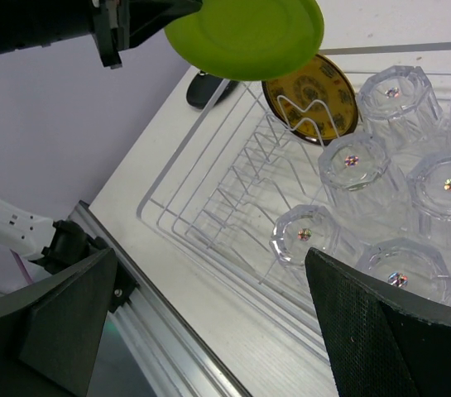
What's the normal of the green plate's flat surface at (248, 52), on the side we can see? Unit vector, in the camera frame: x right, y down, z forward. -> x=-0.15, y=0.75, z=-0.64
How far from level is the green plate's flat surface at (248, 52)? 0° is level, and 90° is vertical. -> 81°
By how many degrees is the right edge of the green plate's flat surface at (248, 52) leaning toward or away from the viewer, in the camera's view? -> 6° toward the viewer
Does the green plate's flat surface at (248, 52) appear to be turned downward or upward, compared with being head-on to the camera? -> Downward
